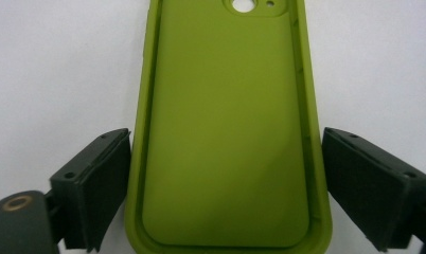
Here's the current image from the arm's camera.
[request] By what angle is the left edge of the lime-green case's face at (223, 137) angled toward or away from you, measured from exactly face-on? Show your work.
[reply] Normal (right, down, forward): [0.04, -0.28, -0.96]
Result: 5 degrees toward me
